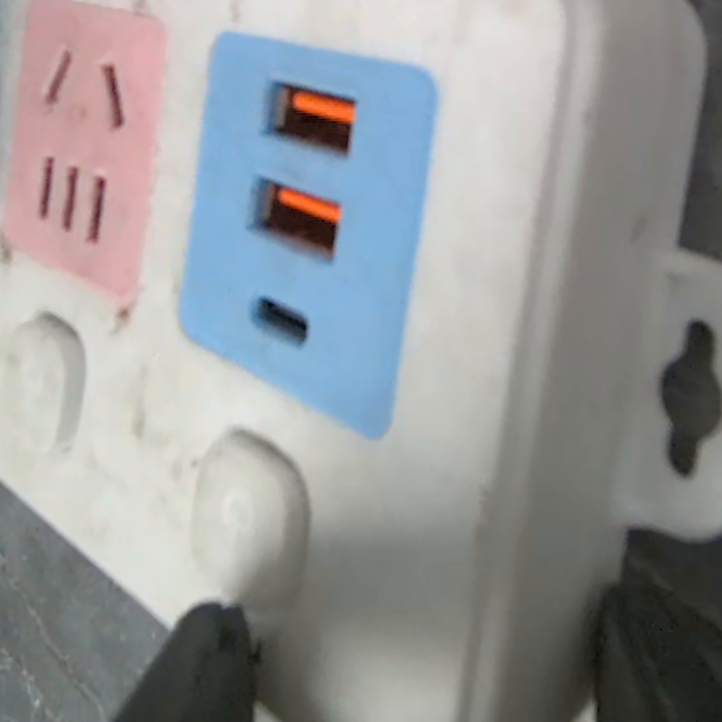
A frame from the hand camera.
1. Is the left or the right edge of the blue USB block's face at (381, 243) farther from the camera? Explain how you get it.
Normal (right, down, forward): [-0.65, 0.13, -0.74]
Result: left
